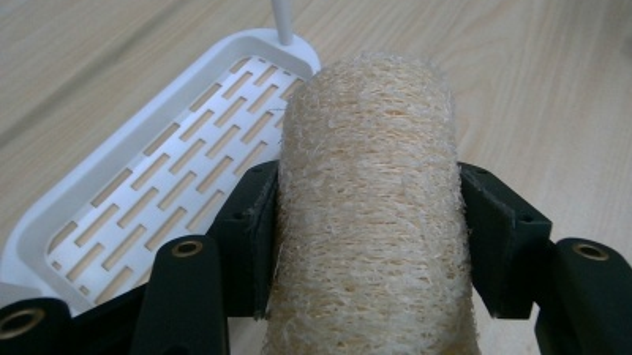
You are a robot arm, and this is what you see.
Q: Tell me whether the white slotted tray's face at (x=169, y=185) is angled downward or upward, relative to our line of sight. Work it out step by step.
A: Normal (right, down, forward): (-0.05, -0.42, -0.91)
Result: upward
